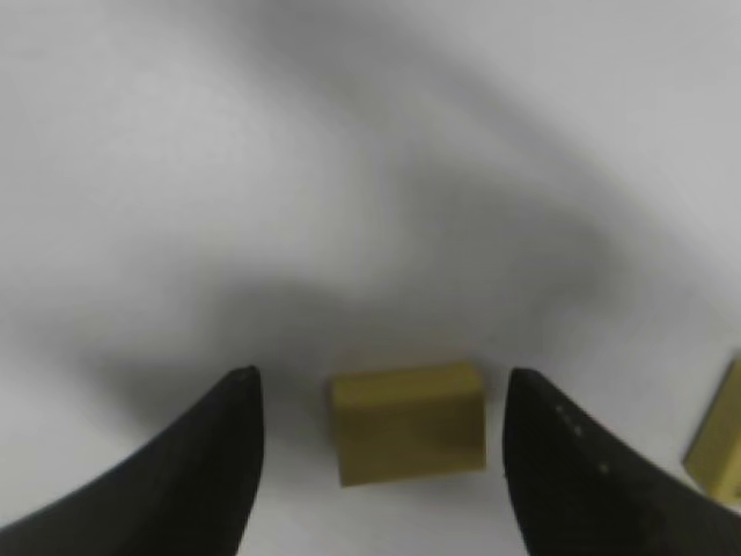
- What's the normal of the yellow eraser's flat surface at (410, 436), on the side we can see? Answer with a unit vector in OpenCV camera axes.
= x=0.10, y=0.31, z=-0.95
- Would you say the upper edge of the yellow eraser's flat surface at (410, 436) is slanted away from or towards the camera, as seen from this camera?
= Towards the camera
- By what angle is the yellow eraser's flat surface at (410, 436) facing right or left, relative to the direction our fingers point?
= Right by 6 degrees
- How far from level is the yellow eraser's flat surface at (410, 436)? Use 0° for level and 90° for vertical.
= 1 degree
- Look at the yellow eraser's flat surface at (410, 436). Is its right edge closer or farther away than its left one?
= Farther away
